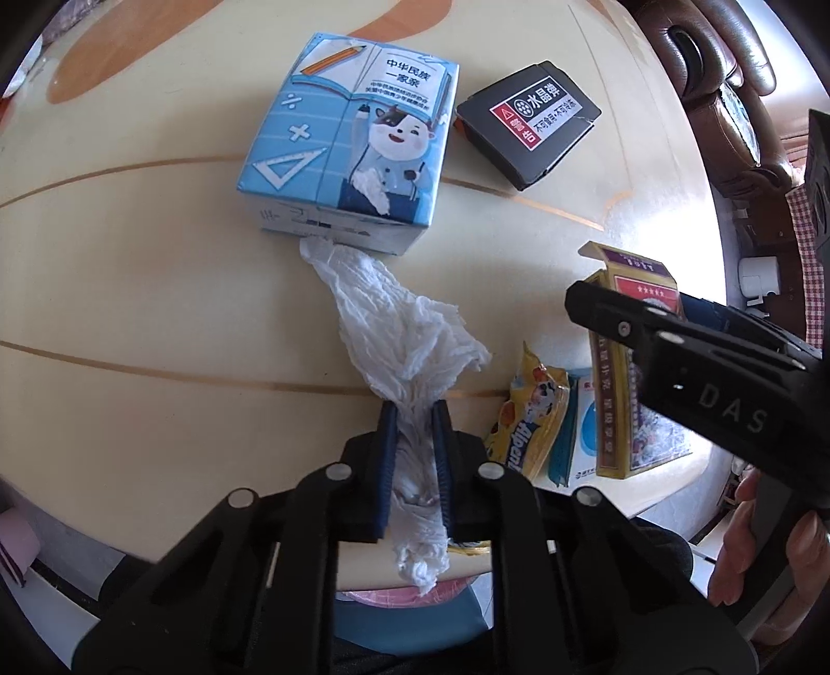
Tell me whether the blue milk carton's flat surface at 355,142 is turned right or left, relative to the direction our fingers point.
Right

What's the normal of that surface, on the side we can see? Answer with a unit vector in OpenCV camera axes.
(0.26, 0.03, -0.97)

